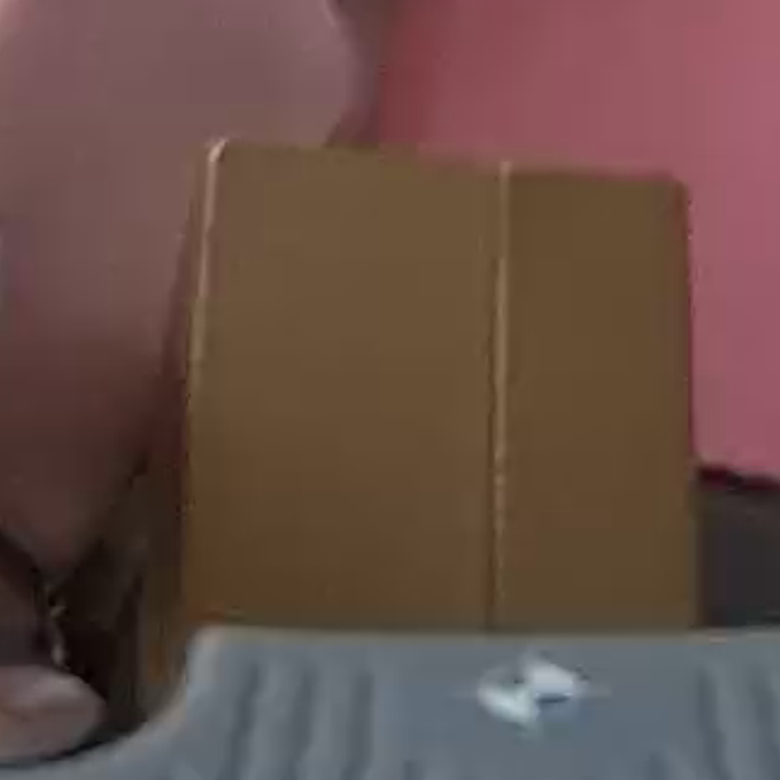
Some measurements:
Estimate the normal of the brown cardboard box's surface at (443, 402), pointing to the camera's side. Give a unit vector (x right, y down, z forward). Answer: (-0.03, -0.19, -0.98)
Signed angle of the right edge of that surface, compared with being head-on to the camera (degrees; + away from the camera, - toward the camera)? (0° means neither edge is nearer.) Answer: 0
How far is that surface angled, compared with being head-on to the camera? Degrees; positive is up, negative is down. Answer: 11
